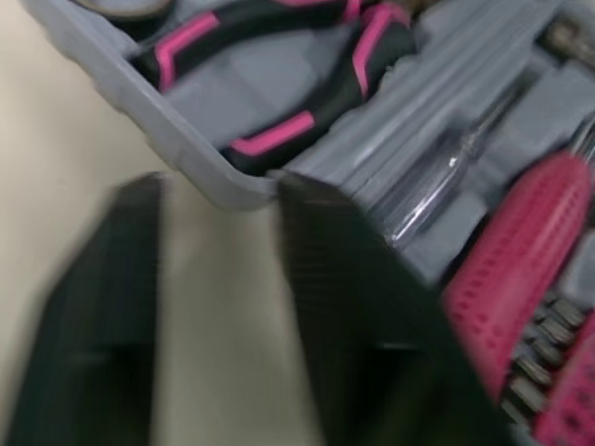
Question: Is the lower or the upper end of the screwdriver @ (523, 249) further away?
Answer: the upper end

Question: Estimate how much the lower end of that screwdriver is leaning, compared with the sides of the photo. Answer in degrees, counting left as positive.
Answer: 28

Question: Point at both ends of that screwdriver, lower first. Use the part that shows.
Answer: (455, 376) and (594, 115)

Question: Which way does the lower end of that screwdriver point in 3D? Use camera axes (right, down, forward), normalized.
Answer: (-0.56, 0.63, -0.55)

